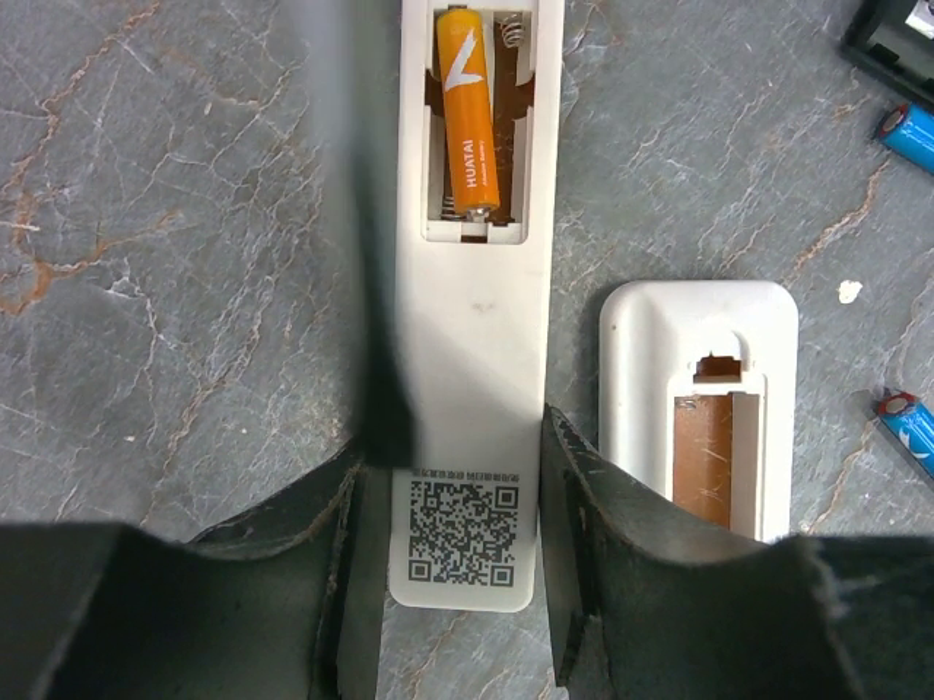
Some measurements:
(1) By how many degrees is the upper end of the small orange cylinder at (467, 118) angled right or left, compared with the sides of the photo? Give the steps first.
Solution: Ends: upper (456, 9); lower (478, 216)
Result: left by 6 degrees
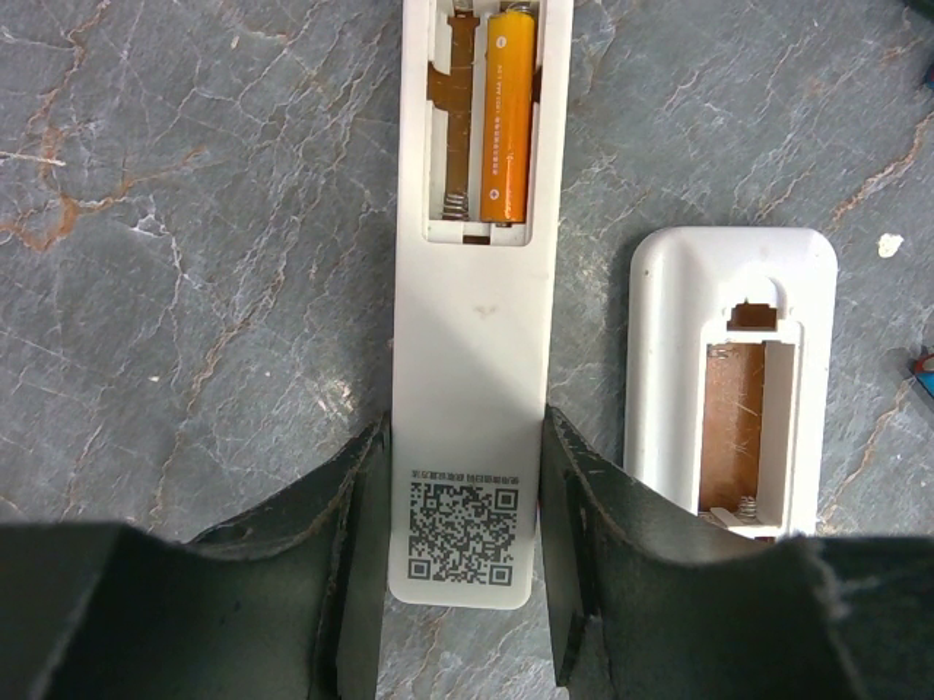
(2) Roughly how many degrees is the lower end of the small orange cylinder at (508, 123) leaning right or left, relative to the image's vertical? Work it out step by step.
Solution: Ends: lower (502, 223); upper (514, 10)
Result: left by 3 degrees
